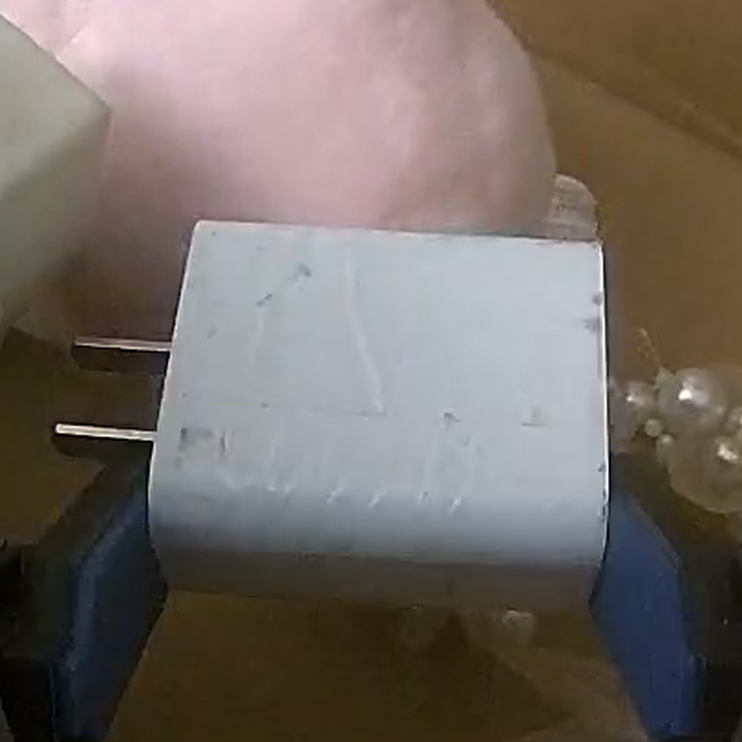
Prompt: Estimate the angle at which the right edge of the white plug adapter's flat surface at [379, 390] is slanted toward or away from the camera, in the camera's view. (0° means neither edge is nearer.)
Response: 1° toward

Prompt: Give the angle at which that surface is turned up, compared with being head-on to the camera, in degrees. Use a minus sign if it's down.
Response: 29

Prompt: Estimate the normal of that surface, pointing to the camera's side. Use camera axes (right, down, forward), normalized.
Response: x=-0.02, y=-0.50, z=-0.86

